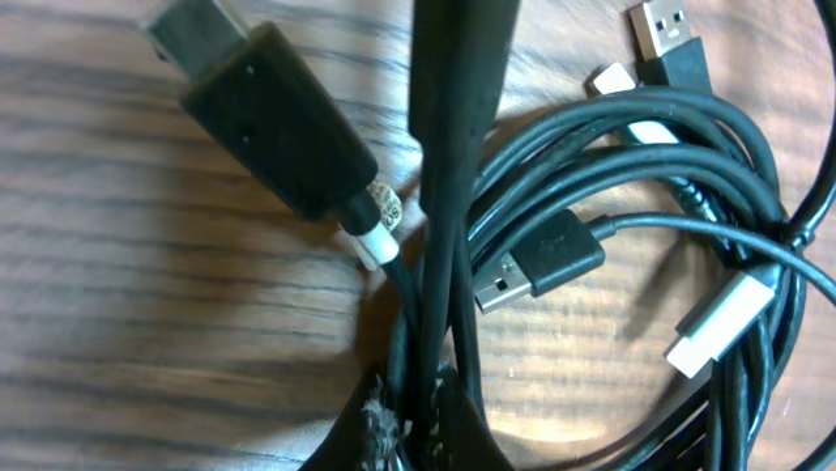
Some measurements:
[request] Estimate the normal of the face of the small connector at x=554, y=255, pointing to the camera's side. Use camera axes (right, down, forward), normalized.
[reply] [0.09, -0.10, -0.99]
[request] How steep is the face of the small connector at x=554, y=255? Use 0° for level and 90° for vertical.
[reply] 18 degrees
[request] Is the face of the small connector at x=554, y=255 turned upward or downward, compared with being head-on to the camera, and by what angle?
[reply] 3 degrees up
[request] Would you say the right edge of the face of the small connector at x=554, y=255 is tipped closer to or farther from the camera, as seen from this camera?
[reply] farther
